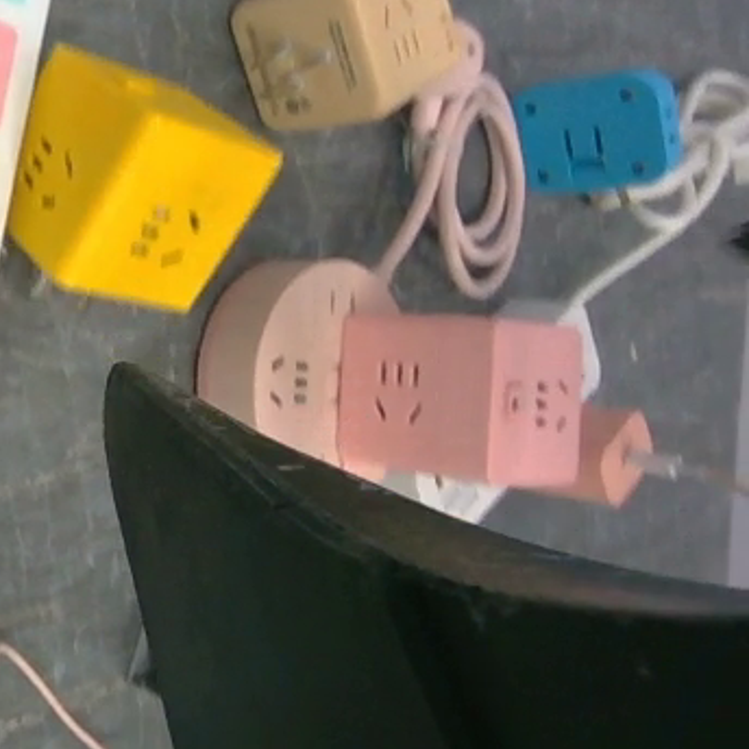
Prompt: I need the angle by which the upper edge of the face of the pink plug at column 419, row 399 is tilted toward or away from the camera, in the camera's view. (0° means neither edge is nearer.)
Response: 2° away

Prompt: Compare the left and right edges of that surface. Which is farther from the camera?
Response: left

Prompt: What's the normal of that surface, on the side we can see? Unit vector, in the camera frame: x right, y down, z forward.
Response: [-0.47, -0.05, -0.88]

